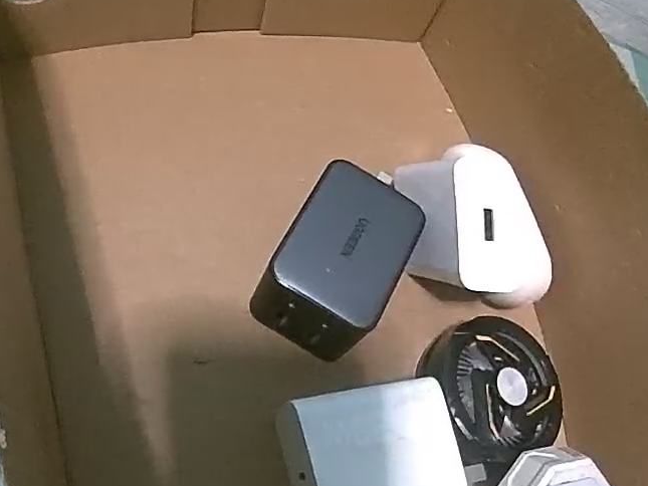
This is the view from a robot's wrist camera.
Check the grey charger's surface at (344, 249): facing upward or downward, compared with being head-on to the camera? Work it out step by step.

Normal (right, down, forward): (0.27, -0.47, -0.84)
Result: up

